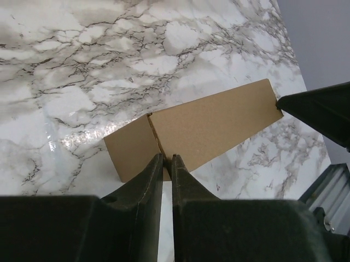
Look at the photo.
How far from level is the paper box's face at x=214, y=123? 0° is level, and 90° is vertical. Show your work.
Normal (right, down, forward): x=0.56, y=-0.25, z=-0.79
Up: x=0.58, y=-0.20, z=-0.79
Result: 3°.
